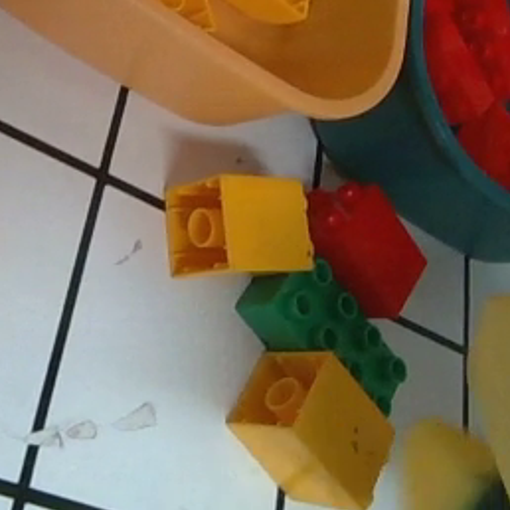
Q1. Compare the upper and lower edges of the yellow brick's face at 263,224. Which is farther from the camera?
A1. upper

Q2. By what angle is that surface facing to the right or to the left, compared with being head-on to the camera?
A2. 44 deg right

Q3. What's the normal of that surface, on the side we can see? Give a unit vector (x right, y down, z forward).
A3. [0.68, -0.12, -0.72]

